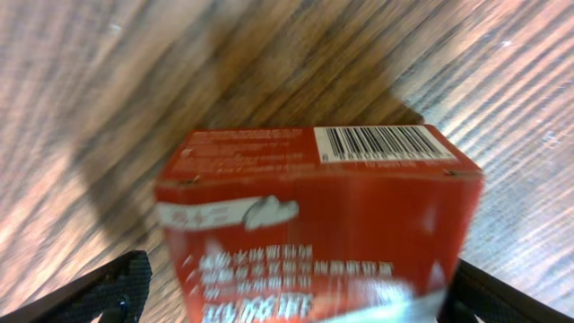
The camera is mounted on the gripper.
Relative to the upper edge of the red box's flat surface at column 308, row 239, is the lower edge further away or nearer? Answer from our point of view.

Further away.

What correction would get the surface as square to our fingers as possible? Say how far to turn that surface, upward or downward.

0°.

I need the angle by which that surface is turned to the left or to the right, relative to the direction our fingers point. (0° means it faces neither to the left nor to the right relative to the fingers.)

1° left.

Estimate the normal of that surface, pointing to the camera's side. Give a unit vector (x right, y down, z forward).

x=-0.02, y=0.42, z=-0.91

